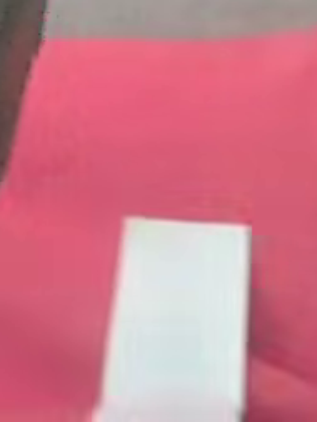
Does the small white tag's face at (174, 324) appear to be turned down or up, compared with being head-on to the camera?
Up.
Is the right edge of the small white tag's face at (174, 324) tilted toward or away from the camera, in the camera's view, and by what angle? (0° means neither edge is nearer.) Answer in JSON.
{"direction": "toward", "degrees": 10}
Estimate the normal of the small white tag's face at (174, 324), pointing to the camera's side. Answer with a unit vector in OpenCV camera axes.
x=-0.18, y=-0.36, z=-0.92
